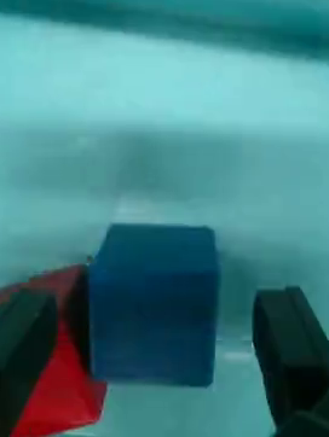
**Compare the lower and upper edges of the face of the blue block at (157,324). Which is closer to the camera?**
Upper

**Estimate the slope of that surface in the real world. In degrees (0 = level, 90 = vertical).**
3°

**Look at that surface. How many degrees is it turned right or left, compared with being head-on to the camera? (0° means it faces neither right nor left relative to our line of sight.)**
Left by 4°

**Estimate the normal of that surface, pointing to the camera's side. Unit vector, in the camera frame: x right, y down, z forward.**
[-0.05, 0.36, -0.93]

